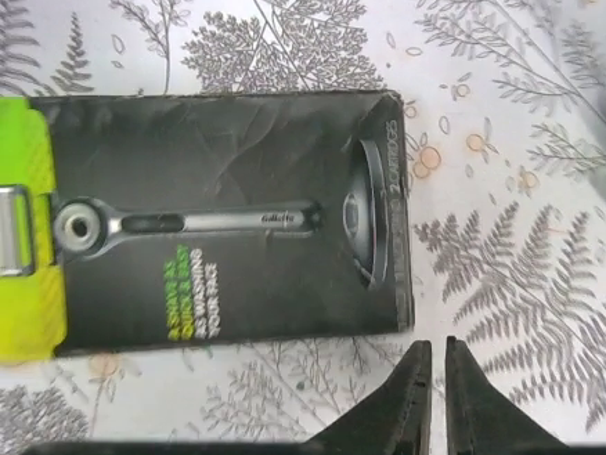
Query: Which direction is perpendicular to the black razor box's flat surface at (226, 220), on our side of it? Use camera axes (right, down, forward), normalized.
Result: [-0.14, -0.04, -0.99]
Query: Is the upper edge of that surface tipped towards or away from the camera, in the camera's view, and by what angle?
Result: 3 degrees away
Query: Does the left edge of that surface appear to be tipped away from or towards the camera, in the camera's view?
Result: away
